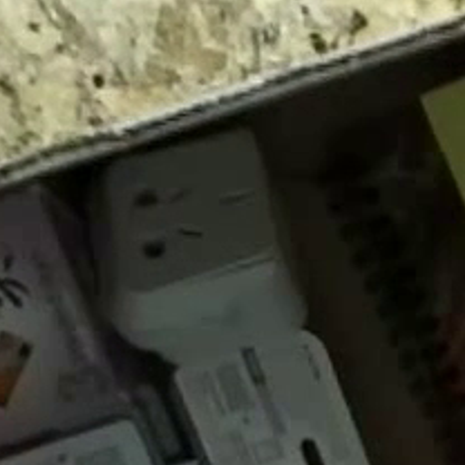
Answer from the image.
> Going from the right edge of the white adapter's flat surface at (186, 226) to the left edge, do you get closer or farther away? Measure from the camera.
Farther away
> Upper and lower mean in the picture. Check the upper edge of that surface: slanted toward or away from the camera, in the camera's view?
Away
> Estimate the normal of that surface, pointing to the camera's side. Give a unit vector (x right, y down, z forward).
x=-0.25, y=-0.56, z=-0.79
